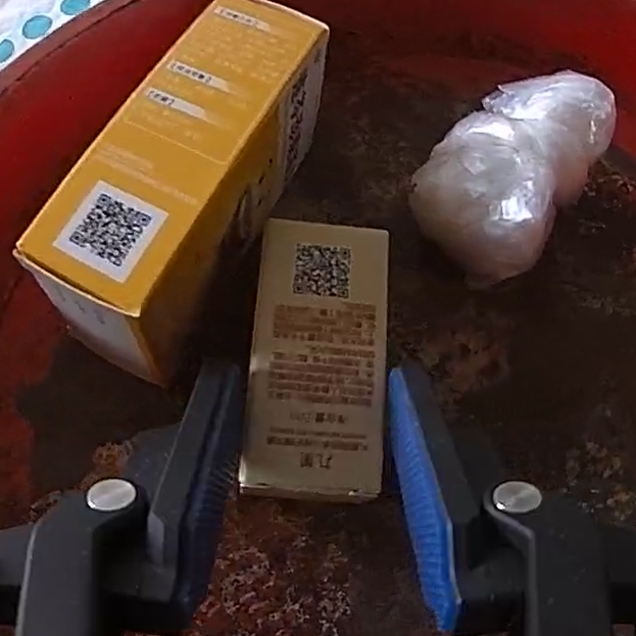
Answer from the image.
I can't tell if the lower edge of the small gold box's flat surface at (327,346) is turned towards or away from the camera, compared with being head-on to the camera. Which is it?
Towards the camera.
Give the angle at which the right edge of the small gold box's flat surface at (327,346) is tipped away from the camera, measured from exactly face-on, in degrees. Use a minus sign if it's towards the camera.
7
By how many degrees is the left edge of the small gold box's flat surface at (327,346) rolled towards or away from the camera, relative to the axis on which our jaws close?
5° towards the camera.
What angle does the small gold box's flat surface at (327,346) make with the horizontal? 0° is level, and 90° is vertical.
2°.
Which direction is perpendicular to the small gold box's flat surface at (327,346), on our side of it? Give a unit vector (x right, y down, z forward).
x=0.11, y=-0.32, z=-0.94
